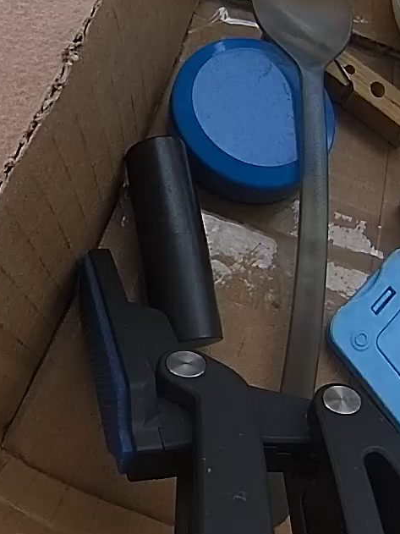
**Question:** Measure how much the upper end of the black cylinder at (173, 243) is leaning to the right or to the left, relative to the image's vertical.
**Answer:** 12 deg left.

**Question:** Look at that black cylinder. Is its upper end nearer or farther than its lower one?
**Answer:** Farther.

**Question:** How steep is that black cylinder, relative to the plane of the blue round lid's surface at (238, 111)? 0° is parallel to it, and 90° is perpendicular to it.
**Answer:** 0 deg.

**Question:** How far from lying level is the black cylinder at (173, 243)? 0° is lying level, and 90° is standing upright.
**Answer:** 3 deg.

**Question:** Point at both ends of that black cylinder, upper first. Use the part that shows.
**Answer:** (148, 138) and (194, 349)

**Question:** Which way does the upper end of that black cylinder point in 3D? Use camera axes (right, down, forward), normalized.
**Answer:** [-0.23, -0.95, 0.19]

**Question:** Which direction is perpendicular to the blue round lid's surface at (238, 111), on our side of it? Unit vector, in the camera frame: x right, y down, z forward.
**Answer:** [0.18, -0.24, -0.95]

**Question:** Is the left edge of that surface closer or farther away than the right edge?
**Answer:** Closer.

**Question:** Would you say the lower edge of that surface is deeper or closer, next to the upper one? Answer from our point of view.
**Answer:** Closer.

